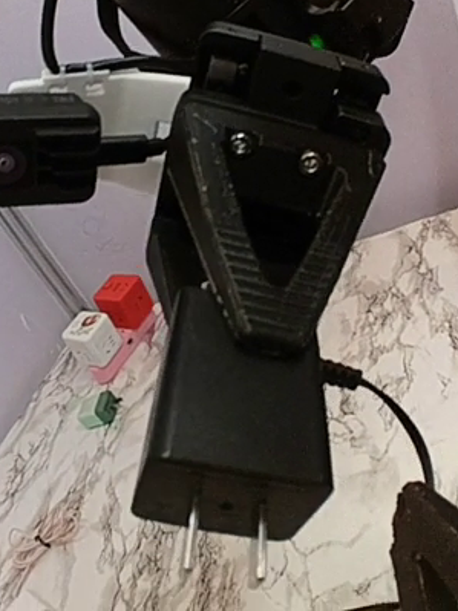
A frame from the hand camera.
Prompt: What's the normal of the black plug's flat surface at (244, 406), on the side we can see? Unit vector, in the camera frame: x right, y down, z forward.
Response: x=0.26, y=-0.64, z=-0.72

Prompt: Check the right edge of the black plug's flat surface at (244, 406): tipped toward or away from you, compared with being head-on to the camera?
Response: Away from me.

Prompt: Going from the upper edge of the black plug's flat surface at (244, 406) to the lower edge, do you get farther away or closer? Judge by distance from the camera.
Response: Closer.

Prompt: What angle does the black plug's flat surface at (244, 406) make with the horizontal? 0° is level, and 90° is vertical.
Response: 45°.

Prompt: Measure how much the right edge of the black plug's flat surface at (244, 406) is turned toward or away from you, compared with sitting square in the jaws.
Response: 12° away from me.

